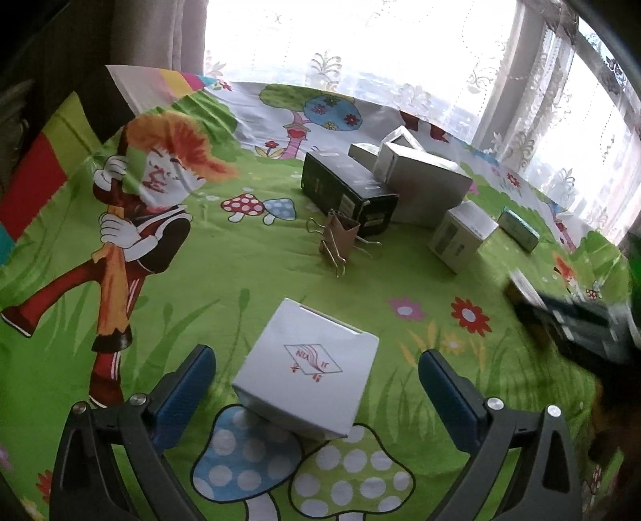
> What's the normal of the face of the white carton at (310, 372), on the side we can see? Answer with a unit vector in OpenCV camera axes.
x=0.16, y=-0.65, z=-0.74
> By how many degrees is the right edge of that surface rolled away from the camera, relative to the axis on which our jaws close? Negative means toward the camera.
8
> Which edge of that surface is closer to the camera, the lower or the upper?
lower
